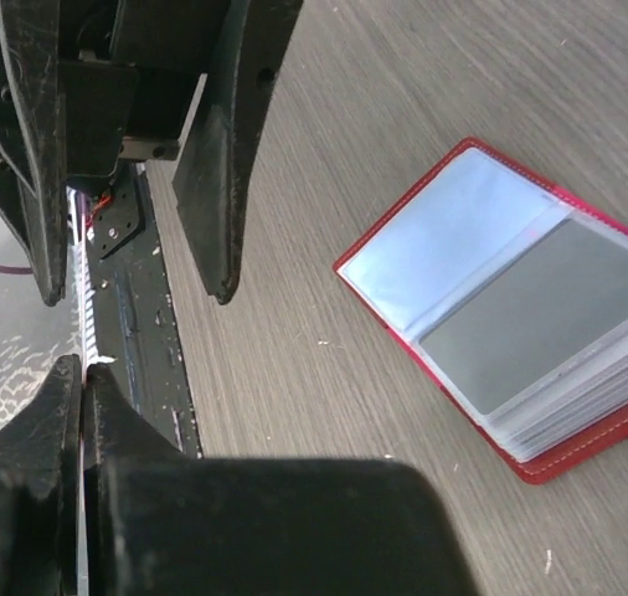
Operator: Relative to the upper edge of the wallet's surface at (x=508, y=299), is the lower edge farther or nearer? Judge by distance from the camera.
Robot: nearer
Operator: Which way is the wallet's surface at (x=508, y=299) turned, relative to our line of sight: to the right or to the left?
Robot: to the left
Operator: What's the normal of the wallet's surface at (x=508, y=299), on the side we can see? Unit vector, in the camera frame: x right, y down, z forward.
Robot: (-0.57, -0.36, -0.74)
